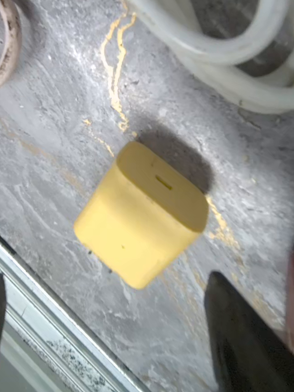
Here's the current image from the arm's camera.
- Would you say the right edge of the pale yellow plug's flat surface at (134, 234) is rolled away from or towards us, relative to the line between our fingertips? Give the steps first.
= Normal (right, down, forward): x=-0.26, y=0.50, z=-0.82
Line between the fingertips: x=0.99, y=-0.01, z=0.11
Result: Towards us.
